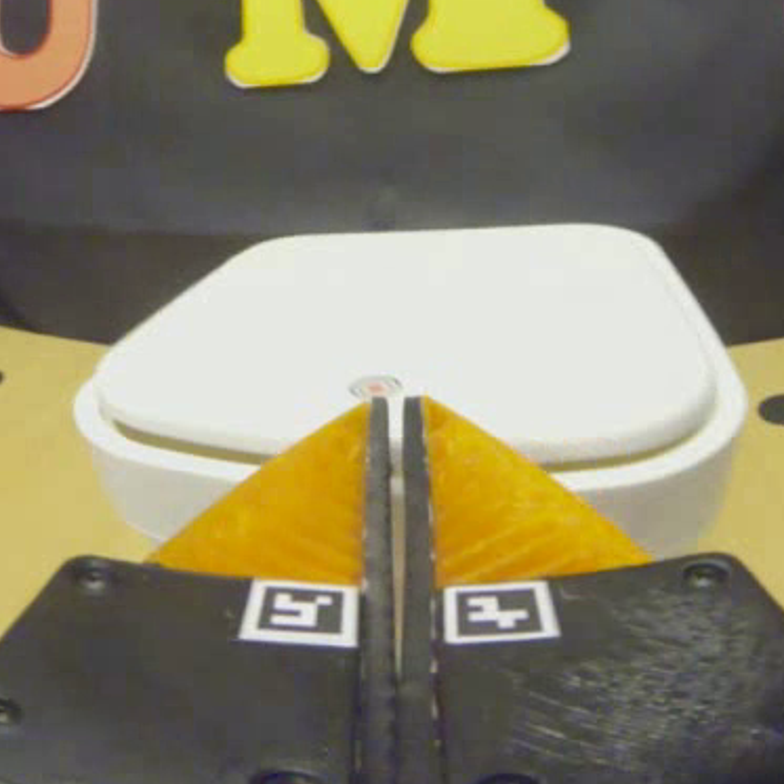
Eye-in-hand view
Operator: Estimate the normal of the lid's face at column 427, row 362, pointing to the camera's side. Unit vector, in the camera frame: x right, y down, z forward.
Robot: (-0.08, -0.82, -0.56)
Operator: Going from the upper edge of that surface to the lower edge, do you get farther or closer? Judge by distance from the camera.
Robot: Closer.
